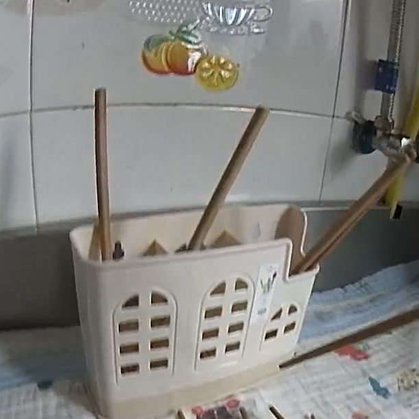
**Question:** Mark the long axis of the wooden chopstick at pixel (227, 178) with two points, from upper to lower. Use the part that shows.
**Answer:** (265, 107) and (191, 251)

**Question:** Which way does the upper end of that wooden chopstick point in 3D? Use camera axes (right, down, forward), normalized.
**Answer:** [0.43, -0.86, -0.28]

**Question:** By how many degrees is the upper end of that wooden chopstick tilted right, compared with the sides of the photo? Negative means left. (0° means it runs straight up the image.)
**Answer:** 27

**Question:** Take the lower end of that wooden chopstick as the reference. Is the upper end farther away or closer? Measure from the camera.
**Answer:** Closer

